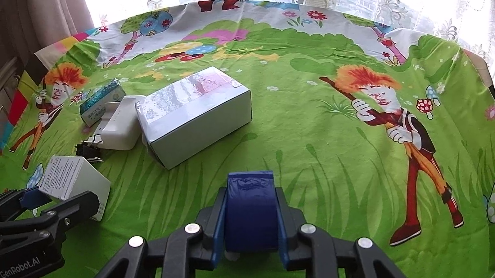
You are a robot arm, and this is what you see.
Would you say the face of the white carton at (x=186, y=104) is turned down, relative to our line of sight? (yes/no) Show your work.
Normal (right, down, forward): [-0.07, -0.65, -0.76]
Result: no
